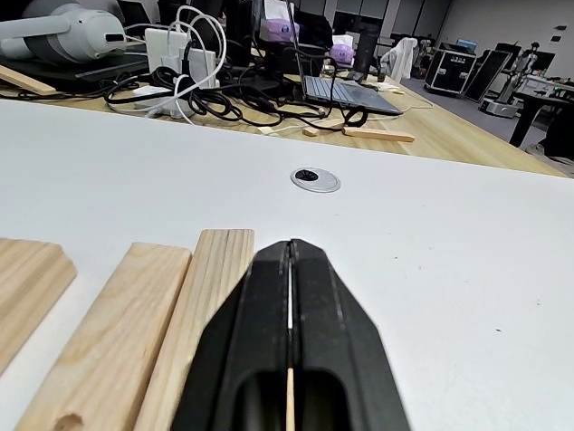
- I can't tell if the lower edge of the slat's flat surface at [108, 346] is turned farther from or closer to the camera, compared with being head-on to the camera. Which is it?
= Closer to the camera
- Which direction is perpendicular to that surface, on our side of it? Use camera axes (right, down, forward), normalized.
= [0.12, -0.84, -0.53]
